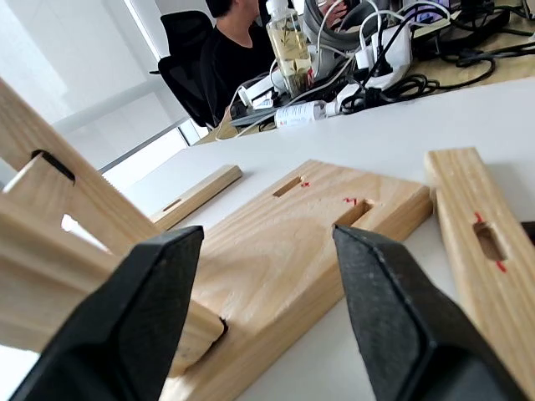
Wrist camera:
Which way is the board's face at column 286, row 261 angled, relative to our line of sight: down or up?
up
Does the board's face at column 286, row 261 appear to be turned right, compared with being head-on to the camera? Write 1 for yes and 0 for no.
0
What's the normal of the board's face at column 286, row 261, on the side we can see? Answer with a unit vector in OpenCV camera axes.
(-0.37, -0.79, -0.49)
